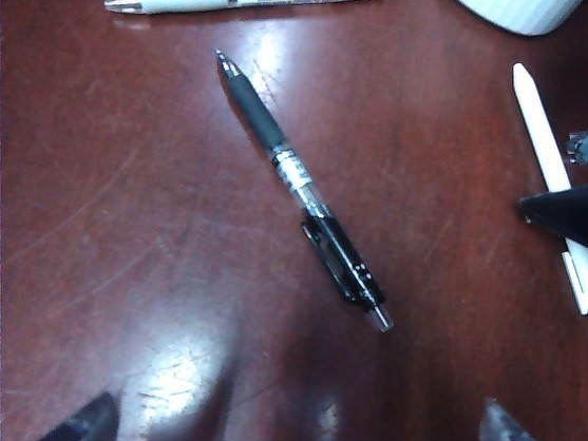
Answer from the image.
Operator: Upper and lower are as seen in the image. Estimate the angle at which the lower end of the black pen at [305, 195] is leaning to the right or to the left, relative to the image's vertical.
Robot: 31° right
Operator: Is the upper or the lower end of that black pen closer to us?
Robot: Lower
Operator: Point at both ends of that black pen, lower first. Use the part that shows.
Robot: [385, 332] and [218, 49]
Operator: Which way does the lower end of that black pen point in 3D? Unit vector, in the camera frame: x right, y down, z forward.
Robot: (0.48, 0.84, -0.23)
